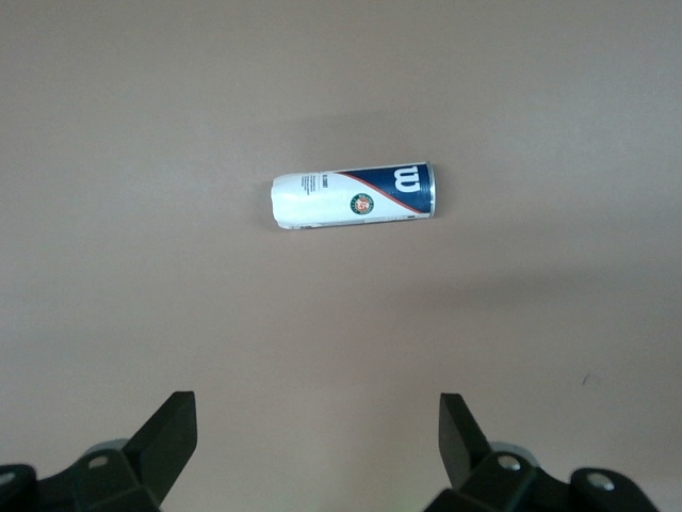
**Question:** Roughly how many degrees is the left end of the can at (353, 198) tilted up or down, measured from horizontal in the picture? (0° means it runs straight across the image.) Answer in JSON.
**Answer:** {"direction": "down", "degrees": 5}

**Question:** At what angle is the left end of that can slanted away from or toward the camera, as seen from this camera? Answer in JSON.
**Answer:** {"direction": "away", "degrees": 2}

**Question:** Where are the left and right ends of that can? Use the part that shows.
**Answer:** (272, 205) and (435, 191)

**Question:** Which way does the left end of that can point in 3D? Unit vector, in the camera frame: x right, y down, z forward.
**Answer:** (-0.99, 0.07, 0.07)

